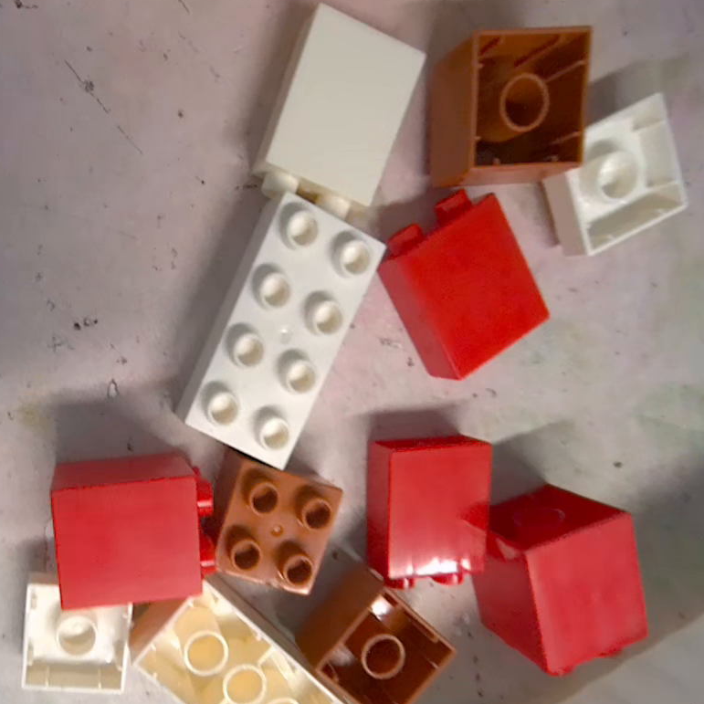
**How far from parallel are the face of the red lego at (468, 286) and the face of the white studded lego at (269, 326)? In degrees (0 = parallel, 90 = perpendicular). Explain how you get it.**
Normal (right, down, forward): (0.42, 0.05, -0.91)
Other normal: (0.44, 0.06, -0.90)
Result: 2 degrees

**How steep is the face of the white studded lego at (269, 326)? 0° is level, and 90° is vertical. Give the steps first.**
Normal (right, down, forward): (0.44, 0.06, -0.90)
Up: (0.40, 0.08, -0.91)
Result: 3 degrees

